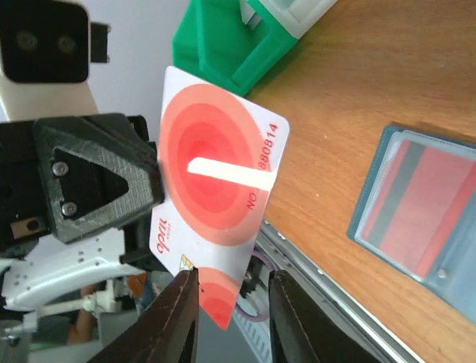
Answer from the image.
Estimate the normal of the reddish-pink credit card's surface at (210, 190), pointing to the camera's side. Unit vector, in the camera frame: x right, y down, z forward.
[-0.68, 0.22, -0.70]
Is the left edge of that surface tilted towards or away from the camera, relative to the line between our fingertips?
Away.
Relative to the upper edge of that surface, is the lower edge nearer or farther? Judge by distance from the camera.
Farther.
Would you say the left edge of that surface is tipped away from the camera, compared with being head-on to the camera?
Yes.
